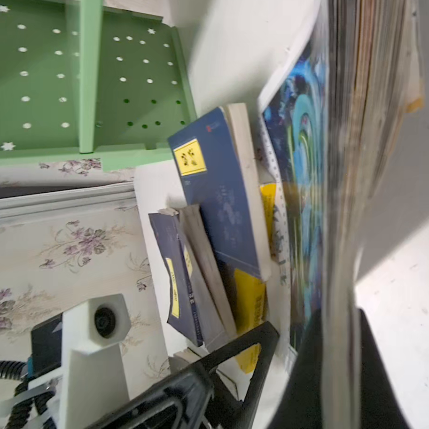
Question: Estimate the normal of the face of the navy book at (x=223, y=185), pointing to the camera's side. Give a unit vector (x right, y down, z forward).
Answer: x=-0.91, y=0.29, z=-0.31

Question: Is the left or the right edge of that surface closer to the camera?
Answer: Right

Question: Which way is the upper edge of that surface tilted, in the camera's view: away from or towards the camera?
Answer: Towards

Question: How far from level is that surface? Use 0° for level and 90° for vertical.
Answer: 7°

